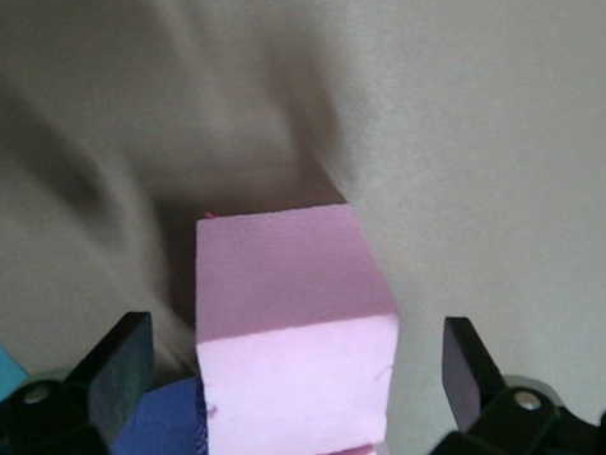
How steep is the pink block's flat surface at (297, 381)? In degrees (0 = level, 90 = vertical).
1 deg
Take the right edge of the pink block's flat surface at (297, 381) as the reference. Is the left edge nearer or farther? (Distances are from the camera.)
Nearer
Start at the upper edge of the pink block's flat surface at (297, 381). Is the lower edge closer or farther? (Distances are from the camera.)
Farther
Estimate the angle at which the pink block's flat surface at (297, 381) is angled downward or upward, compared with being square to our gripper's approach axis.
Downward by 22 deg
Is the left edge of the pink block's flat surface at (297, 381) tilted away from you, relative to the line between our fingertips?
No
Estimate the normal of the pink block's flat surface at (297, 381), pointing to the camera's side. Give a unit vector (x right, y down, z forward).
x=0.19, y=0.56, z=-0.80
